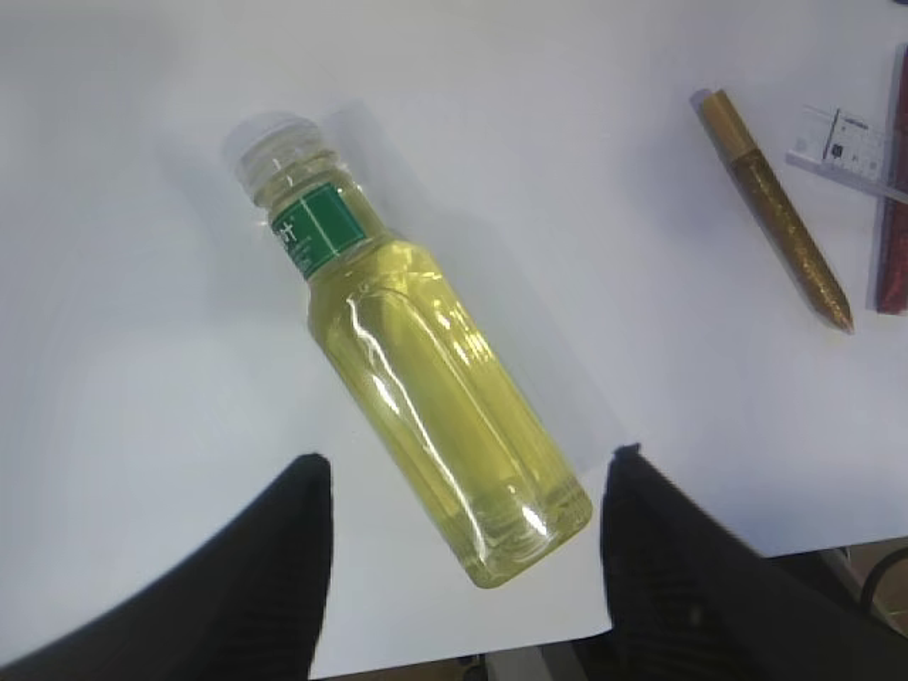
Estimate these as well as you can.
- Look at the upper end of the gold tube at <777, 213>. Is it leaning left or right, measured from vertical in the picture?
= Left.
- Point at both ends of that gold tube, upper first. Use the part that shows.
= <709, 96> and <848, 333>
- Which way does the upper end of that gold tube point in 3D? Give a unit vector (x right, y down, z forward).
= x=-0.52, y=-0.85, z=-0.06
